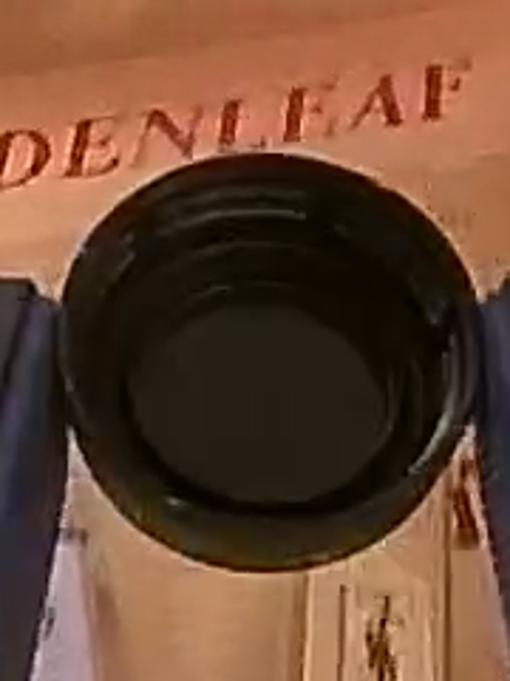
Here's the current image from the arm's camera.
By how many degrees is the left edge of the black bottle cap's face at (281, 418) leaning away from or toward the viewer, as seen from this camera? toward by 5°
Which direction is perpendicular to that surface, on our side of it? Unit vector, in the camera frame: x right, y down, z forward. (0.08, -0.02, -1.00)
